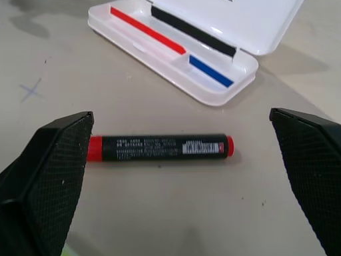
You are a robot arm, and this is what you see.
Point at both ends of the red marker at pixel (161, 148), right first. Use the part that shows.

(234, 147) and (87, 149)

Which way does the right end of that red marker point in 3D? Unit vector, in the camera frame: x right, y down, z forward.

[0.99, -0.01, 0.14]

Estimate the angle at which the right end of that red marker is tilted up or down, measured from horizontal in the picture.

Up by 1 degree.

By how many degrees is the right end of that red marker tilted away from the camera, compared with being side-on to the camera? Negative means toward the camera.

7

